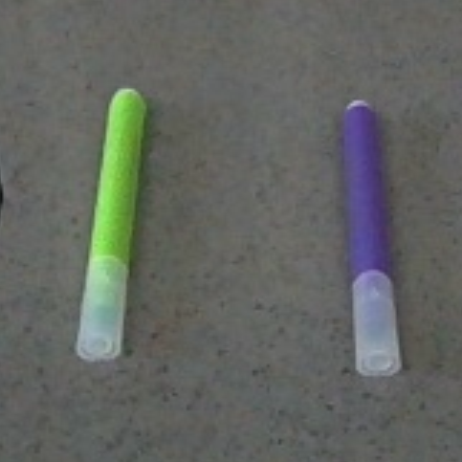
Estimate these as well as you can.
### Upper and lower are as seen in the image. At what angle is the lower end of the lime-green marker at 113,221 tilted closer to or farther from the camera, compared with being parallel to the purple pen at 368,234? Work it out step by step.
Ends: lower 97,360; upper 129,90
Axis, upper to lower (right, down, forward): [0.00, 0.74, -0.67]
Other ends: lower 380,375; upper 357,101
Other axis, upper to lower: [-0.03, 0.72, -0.69]
Result: 1° farther from the camera

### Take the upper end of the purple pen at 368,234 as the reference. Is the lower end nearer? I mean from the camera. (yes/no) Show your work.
Ends: lower 380,375; upper 357,101
Axis, upper to lower (right, down, forward): [-0.03, 0.72, -0.69]
Result: yes

